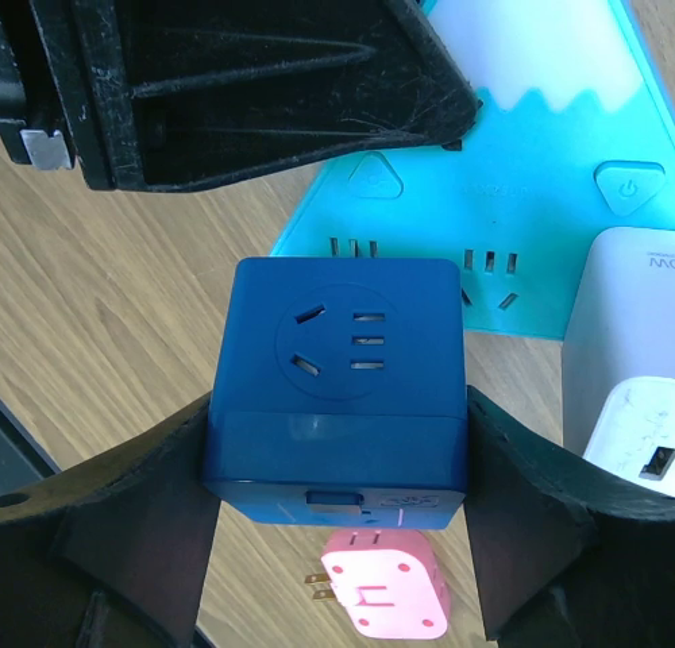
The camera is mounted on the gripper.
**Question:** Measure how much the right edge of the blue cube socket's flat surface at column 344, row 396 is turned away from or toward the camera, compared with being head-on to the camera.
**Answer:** 3 degrees toward

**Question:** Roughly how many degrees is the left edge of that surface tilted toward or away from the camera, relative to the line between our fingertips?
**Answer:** 1 degree away

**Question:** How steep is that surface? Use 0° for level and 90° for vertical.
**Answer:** 56 degrees

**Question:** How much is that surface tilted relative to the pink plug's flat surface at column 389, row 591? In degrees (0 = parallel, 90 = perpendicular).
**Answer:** 56 degrees

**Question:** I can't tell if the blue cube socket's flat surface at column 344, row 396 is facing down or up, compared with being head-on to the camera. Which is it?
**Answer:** up

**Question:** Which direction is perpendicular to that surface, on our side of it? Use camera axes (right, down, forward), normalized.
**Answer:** (-0.06, -0.48, -0.87)

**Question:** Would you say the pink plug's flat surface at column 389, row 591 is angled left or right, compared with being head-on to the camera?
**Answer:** left

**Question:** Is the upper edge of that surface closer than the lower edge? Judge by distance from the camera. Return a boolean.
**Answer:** true

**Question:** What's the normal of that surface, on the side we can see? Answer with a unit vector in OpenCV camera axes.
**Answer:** (-0.28, 0.43, -0.86)

